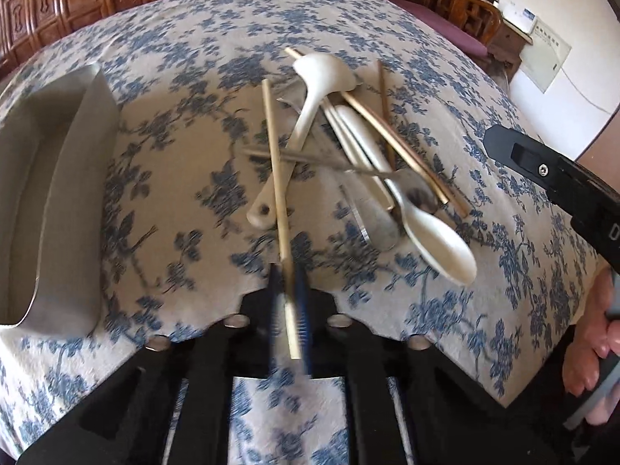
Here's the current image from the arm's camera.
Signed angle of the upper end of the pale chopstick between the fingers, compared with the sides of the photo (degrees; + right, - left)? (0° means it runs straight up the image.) -6
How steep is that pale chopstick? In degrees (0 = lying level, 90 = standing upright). 0°
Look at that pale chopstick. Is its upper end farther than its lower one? Yes
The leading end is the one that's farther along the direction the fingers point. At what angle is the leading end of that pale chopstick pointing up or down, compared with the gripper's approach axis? Up by 46°
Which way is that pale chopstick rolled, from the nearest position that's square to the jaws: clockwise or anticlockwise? Anticlockwise
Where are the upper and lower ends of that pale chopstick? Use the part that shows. (267, 78) and (297, 359)
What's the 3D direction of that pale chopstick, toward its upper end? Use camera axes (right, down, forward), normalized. (-0.14, -0.91, 0.38)
